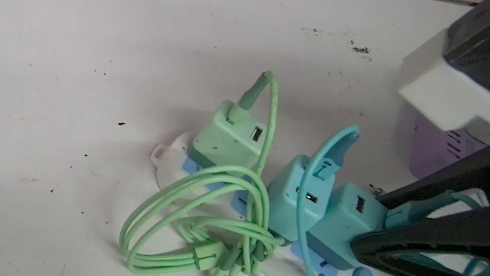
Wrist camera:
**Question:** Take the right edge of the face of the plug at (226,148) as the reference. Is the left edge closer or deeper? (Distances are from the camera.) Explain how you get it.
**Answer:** Normal (right, down, forward): (-0.27, 0.54, -0.80)
Result: Deeper.

